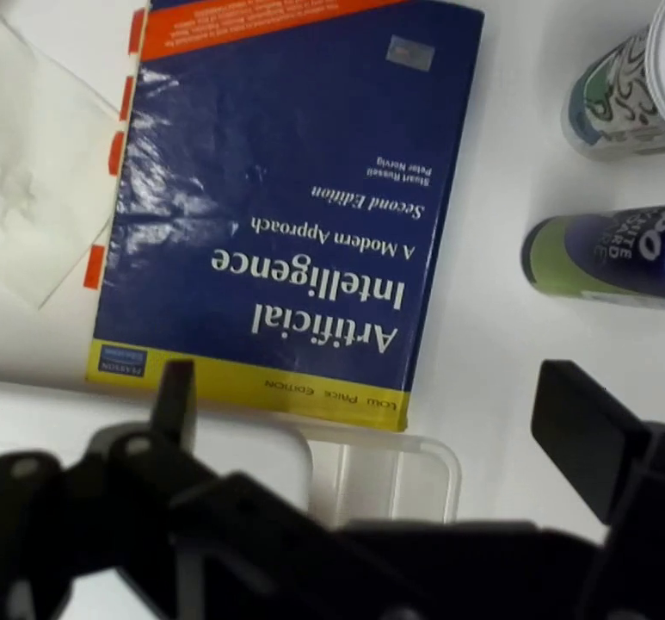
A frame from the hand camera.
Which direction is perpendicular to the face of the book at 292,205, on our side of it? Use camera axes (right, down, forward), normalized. (0.17, 0.05, -0.98)
